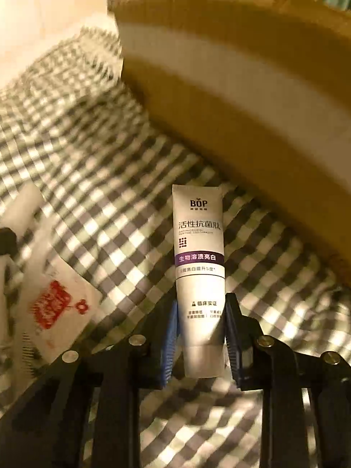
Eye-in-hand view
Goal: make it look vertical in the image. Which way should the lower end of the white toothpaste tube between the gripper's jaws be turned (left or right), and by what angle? turn it 2° left
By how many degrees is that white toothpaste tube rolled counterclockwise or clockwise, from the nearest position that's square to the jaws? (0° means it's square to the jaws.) 3° counterclockwise
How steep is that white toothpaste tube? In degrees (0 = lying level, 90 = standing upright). 9°
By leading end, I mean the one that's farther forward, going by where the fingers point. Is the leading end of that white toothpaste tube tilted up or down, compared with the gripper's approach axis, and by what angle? 62° up
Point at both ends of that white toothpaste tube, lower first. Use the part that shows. <204, 378> and <196, 183>
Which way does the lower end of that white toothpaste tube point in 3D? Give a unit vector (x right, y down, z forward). [0.01, 0.96, -0.27]
